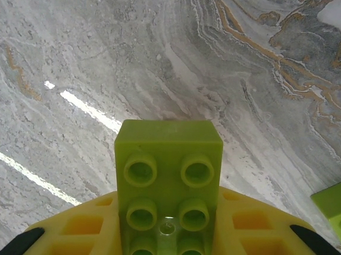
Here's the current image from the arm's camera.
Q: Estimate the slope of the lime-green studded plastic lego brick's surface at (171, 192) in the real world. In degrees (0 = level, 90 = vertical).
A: 7 degrees
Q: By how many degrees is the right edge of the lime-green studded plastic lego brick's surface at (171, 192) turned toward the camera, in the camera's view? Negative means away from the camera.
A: -3
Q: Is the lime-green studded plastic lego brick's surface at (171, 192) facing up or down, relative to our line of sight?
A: down
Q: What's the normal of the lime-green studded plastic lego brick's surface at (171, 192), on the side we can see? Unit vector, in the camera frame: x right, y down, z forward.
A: x=0.04, y=0.29, z=-0.96
